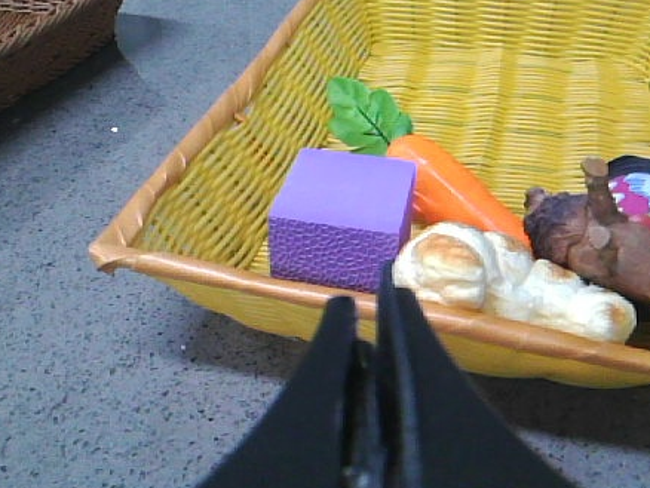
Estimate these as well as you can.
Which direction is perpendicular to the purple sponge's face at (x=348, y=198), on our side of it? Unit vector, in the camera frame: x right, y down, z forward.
[0.03, -0.76, -0.65]
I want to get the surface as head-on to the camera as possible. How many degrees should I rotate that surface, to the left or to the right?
Turn it 4 deg left.
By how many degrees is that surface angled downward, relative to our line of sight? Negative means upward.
-53
